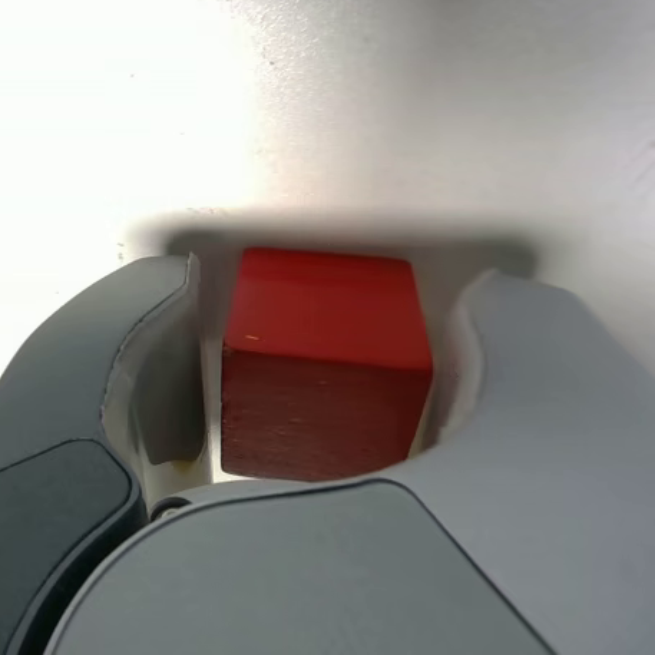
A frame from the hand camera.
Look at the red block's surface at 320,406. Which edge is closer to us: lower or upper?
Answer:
the upper edge
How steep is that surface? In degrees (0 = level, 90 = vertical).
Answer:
4°
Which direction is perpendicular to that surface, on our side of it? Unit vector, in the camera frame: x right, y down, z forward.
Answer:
[0.00, 0.57, -0.82]
